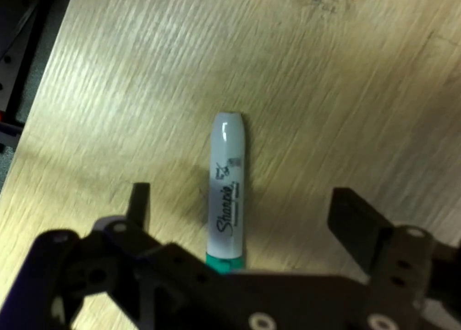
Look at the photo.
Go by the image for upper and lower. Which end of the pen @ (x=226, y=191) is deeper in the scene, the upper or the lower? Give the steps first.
Ends: lower (x=223, y=273); upper (x=228, y=112)
Axis, upper to lower (right, down, forward): [-0.03, 0.99, 0.13]
Result: lower
